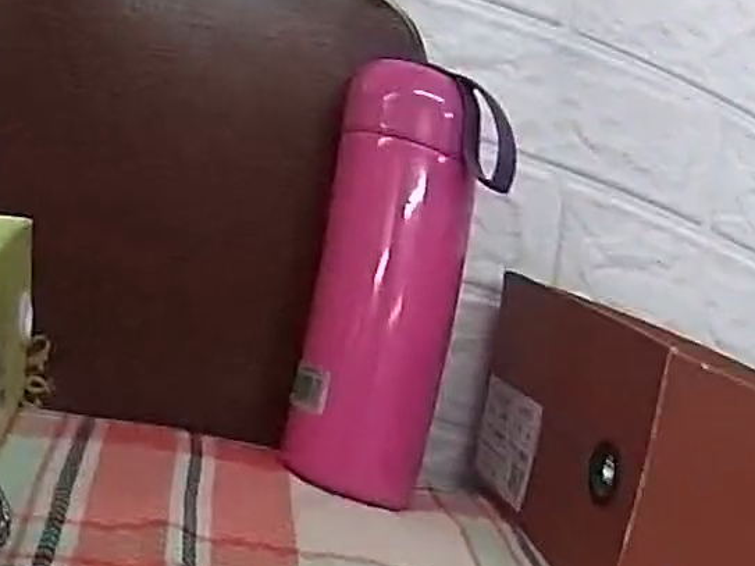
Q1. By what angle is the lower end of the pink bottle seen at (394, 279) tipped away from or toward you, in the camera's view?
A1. Toward by 8 degrees.

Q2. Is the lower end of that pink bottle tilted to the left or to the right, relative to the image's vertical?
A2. Left.

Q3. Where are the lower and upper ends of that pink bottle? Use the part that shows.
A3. (332, 491) and (437, 66)

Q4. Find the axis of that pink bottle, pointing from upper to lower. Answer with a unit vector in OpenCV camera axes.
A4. [-0.31, 0.94, -0.12]

